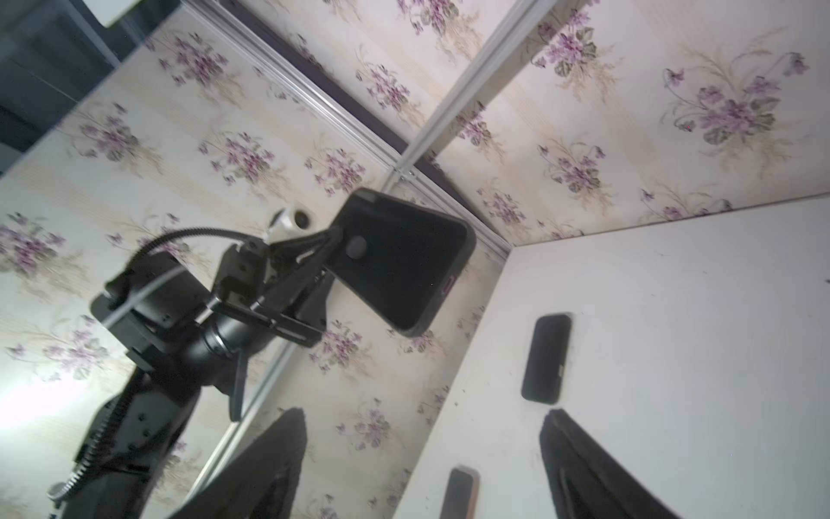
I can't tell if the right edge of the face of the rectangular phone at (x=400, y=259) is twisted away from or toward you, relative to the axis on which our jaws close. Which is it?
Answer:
toward
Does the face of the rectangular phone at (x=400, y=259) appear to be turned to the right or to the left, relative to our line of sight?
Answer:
left
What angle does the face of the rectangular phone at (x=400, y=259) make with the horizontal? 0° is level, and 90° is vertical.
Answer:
27°
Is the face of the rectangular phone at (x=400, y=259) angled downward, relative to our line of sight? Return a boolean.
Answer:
false
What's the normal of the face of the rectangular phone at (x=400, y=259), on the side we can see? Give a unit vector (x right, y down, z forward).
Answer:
(-0.59, -0.44, -0.67)
